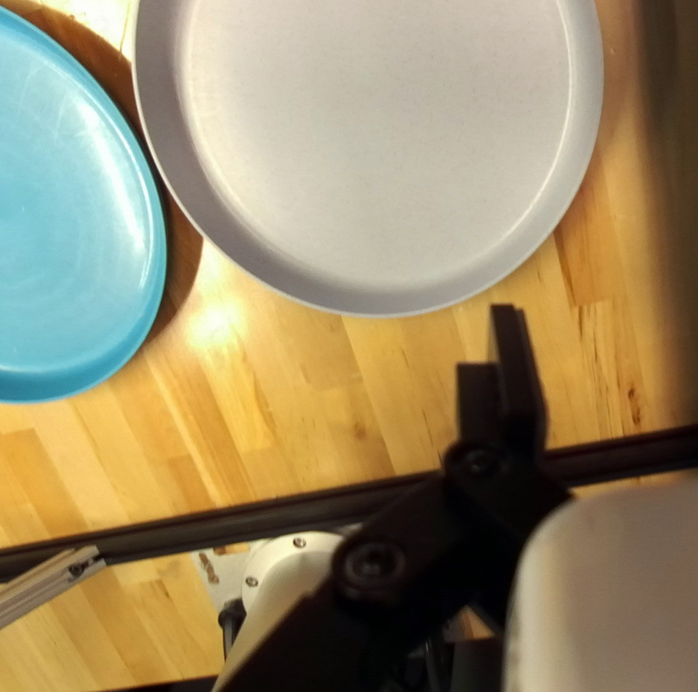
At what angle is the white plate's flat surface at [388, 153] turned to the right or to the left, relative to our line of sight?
10° left

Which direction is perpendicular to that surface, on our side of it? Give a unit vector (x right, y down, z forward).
(-0.22, 0.37, -0.90)

